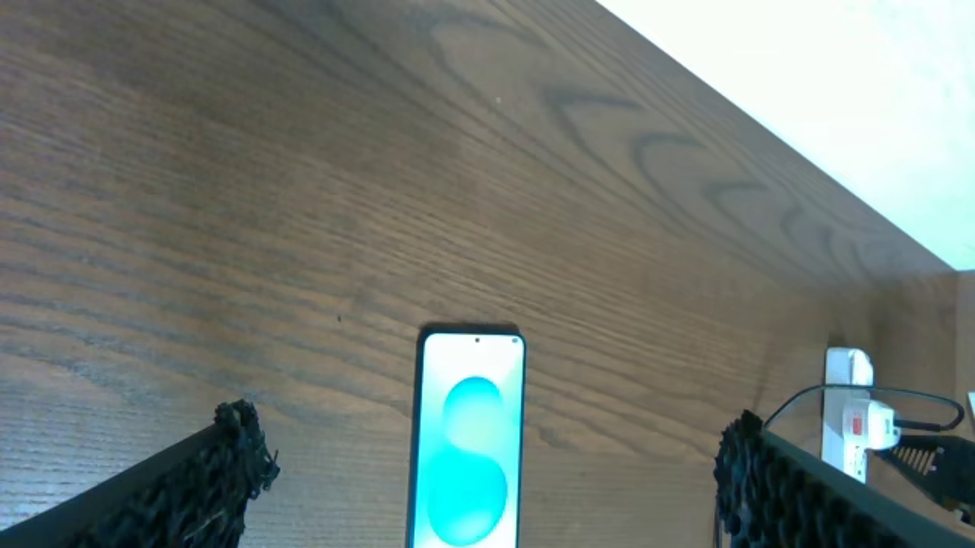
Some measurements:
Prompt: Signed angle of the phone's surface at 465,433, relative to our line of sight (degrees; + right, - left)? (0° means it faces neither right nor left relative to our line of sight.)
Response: 27

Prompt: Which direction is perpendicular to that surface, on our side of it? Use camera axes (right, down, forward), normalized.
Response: (0.48, -0.05, -0.88)

